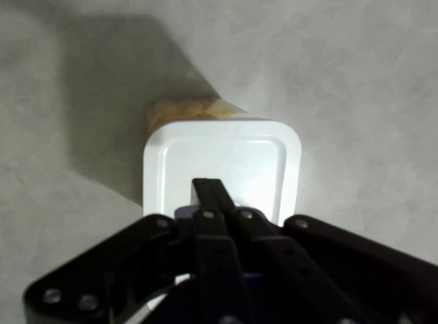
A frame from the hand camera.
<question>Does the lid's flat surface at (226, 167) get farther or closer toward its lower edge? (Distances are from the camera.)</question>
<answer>Farther</answer>
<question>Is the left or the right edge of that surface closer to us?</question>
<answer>The left edge</answer>
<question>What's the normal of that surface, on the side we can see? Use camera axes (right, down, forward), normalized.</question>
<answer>x=0.23, y=0.28, z=-0.93</answer>
